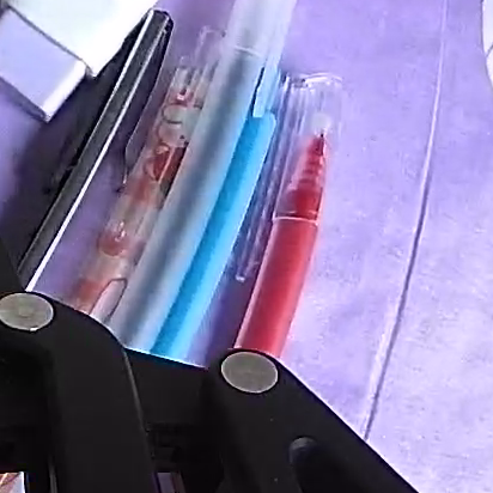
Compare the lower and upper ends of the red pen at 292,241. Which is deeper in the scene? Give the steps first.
Ends: upper 318,127; lower 258,353
Axis, lower to upper (right, down, forward): (0.25, -0.95, 0.20)
Result: the upper end
